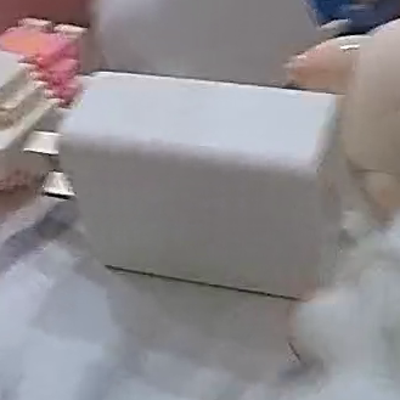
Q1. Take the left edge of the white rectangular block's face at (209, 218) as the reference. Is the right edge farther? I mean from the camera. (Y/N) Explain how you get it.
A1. Normal (right, down, forward): x=-0.32, y=0.62, z=-0.71
Result: N

